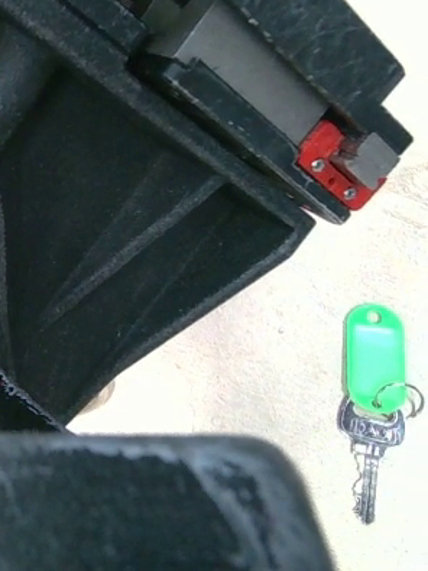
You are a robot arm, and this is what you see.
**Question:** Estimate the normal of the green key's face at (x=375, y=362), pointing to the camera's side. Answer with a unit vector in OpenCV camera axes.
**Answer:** x=0.07, y=-0.23, z=-0.97

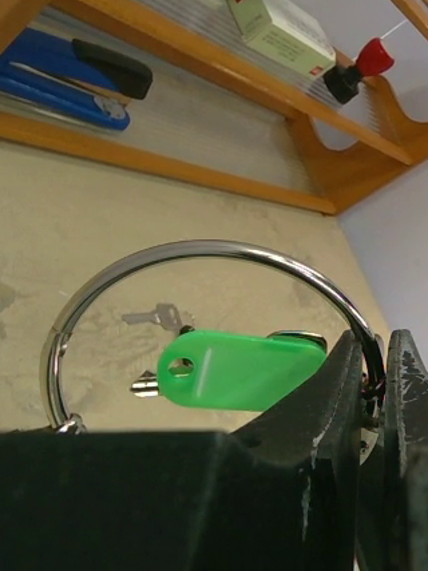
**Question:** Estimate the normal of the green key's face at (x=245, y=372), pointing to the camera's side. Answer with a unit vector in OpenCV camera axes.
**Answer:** x=-0.09, y=0.06, z=-0.99

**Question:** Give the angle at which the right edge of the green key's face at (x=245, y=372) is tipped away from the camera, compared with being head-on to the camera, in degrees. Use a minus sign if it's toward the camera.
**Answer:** -2

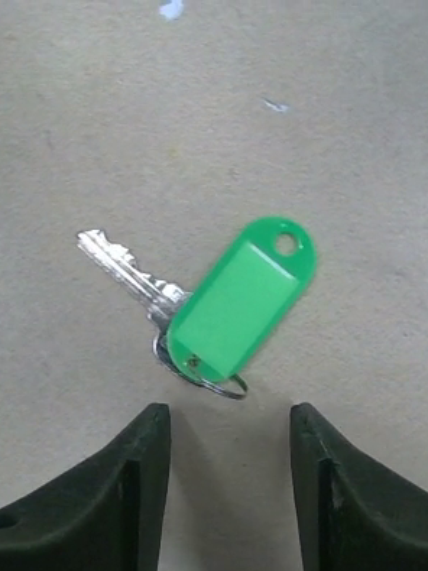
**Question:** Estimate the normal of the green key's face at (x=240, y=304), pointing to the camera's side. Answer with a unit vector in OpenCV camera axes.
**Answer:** x=-0.04, y=-0.06, z=-1.00

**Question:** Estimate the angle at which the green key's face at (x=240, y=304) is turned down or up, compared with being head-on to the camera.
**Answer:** 2 degrees up

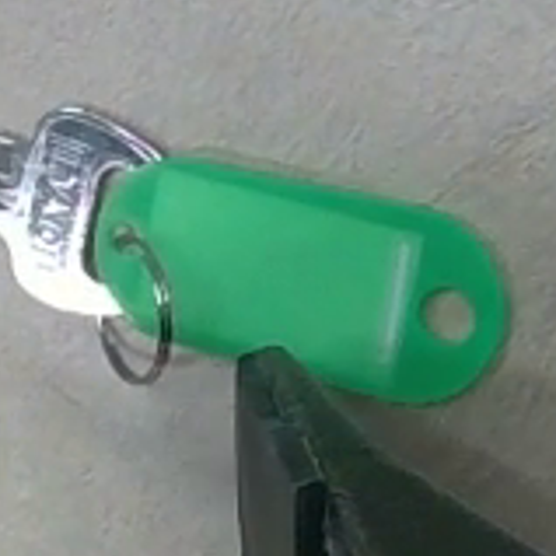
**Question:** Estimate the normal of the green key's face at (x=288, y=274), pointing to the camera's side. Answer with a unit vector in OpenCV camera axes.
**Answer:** x=-0.37, y=0.17, z=-0.91

